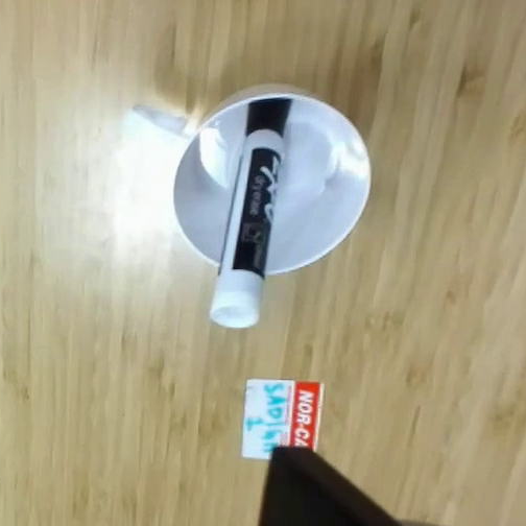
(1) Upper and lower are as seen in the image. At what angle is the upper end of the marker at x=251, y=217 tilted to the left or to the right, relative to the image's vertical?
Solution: Right by 10°.
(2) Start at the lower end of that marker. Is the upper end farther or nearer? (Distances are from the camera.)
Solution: Farther.
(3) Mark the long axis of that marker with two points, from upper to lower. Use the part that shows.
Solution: x=271, y=98 and x=232, y=328
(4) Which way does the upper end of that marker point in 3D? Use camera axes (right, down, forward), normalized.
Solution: x=0.10, y=-0.84, z=0.54
